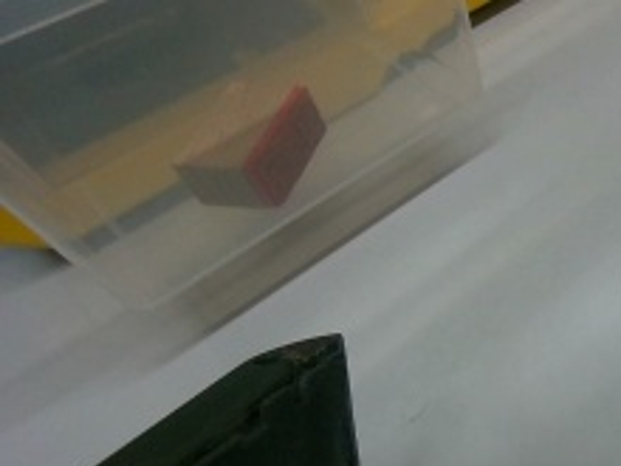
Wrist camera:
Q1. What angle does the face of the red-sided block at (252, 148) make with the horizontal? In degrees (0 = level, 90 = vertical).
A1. 86°.

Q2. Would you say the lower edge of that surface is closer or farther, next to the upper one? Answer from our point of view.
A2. Farther.

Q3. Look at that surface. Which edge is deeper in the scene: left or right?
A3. The right edge.

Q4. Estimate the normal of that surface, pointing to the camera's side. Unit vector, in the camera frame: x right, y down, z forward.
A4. [0.51, 0.49, -0.71]

